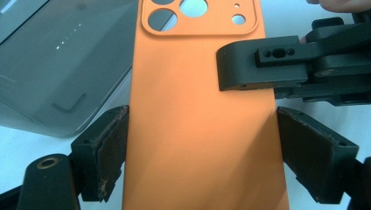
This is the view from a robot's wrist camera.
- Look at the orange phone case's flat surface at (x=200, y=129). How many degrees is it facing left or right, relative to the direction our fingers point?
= Left by 1 degree.
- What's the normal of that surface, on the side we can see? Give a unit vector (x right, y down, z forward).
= [-0.01, -0.22, -0.98]
